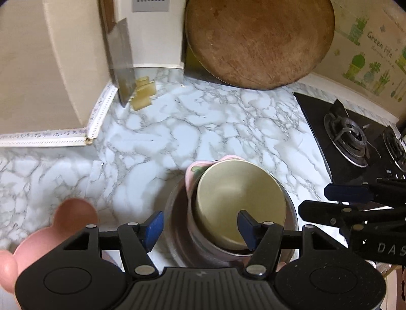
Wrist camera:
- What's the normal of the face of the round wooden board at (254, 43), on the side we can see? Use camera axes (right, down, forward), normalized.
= (0.09, 0.84, -0.53)
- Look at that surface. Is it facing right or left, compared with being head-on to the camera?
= Right
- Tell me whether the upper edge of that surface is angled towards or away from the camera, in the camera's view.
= Towards the camera
